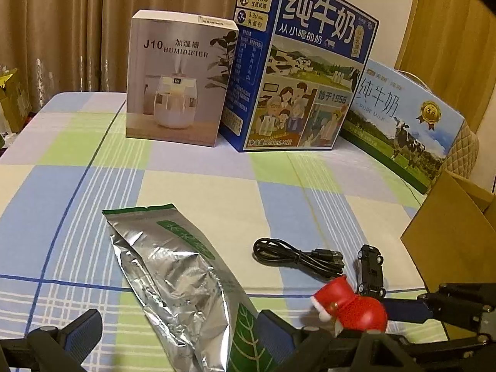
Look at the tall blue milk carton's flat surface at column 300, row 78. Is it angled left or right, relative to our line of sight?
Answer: right
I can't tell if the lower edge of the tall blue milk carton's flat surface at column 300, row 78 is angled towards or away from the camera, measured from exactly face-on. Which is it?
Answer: away
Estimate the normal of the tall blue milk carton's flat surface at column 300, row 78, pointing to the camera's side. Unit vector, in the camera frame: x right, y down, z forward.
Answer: [0.50, 0.60, -0.63]
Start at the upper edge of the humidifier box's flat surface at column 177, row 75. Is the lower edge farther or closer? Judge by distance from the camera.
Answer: farther
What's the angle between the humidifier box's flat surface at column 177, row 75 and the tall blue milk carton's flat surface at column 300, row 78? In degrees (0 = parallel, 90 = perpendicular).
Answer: 23 deg
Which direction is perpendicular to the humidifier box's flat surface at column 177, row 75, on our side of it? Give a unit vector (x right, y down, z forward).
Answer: [0.14, 0.60, -0.79]
